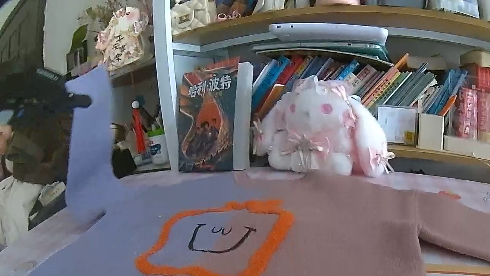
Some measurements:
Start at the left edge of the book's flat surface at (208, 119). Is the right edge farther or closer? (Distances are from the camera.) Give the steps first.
Normal (right, down, forward): (-0.61, -0.09, -0.79)
Result: closer

